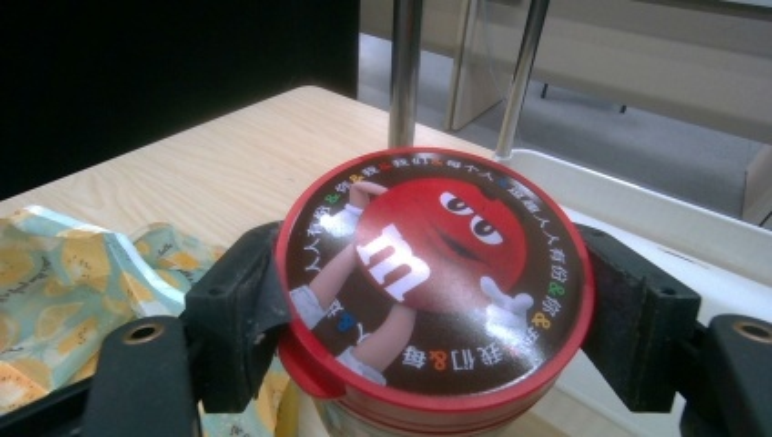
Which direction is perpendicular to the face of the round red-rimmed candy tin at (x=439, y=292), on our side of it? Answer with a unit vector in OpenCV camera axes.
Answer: [0.04, -0.61, -0.79]
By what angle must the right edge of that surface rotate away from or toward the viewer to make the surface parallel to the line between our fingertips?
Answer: Turn it 2° toward the viewer
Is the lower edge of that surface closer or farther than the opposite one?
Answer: Closer
